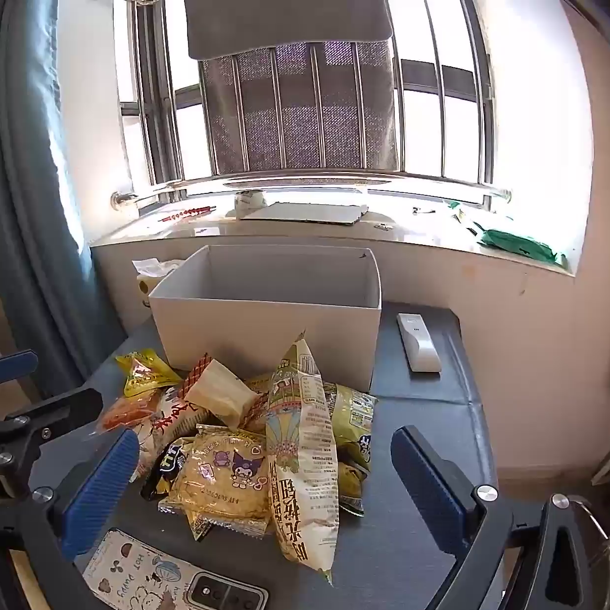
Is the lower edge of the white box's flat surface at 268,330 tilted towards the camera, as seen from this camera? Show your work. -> Normal (right, down, forward): x=-0.07, y=0.49, z=-0.87
Result: No
